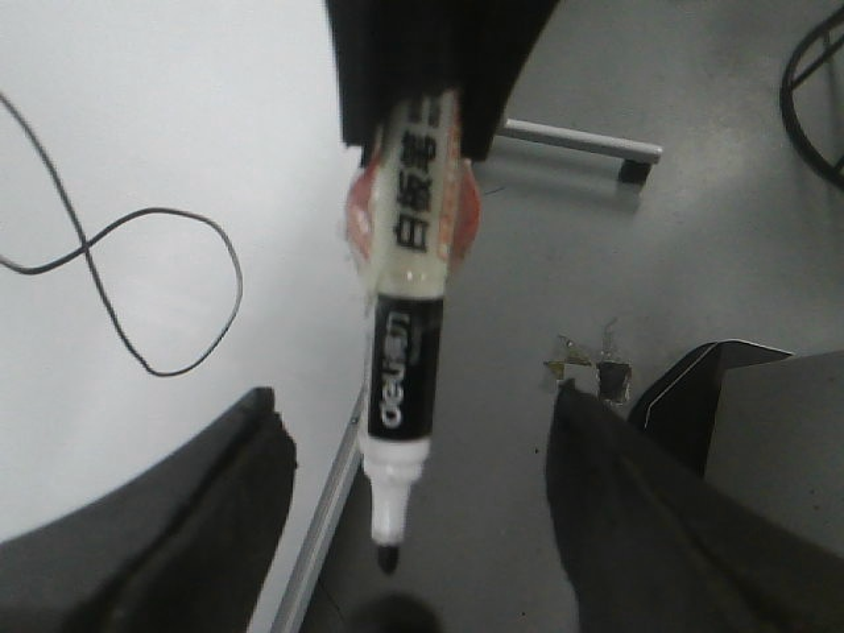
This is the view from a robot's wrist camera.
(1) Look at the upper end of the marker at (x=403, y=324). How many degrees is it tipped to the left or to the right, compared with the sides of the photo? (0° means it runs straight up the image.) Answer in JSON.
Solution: {"direction": "right", "degrees": 4}
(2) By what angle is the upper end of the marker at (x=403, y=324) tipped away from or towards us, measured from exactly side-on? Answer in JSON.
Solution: {"direction": "towards", "degrees": 16}
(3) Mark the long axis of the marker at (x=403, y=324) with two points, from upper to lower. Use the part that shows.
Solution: (x=419, y=88) and (x=385, y=572)
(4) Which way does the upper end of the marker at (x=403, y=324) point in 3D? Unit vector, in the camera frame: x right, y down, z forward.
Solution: [0.07, -0.97, -0.23]
